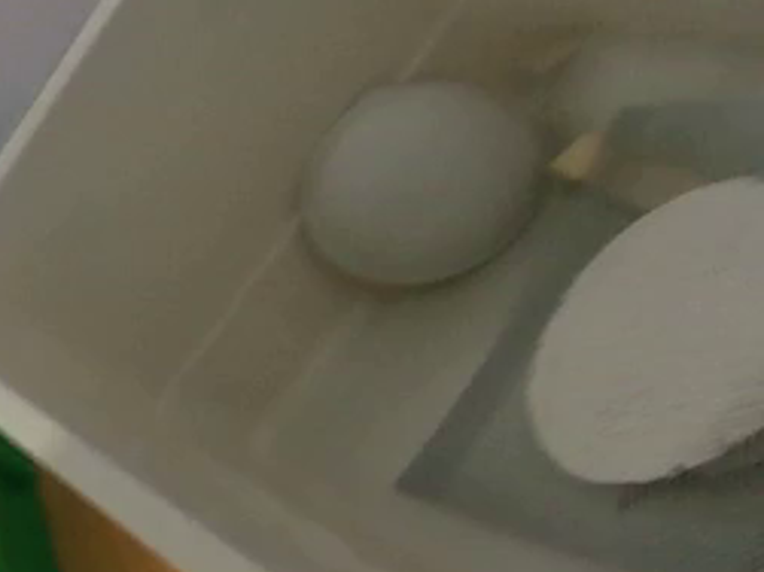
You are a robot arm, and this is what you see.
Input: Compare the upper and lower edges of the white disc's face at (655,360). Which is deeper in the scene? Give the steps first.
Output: Normal (right, down, forward): (-0.78, -0.34, -0.53)
Result: Upper.
